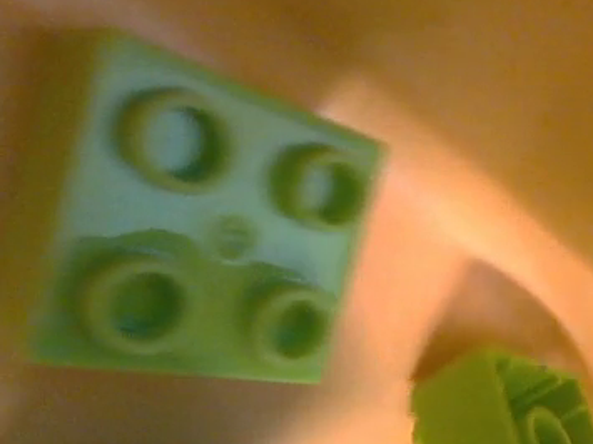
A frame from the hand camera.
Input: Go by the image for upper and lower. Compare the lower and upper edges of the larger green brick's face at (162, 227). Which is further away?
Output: the lower edge
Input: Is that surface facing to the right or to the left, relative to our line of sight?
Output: to the right
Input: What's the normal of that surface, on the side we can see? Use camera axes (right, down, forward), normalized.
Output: (0.40, 0.17, -0.90)
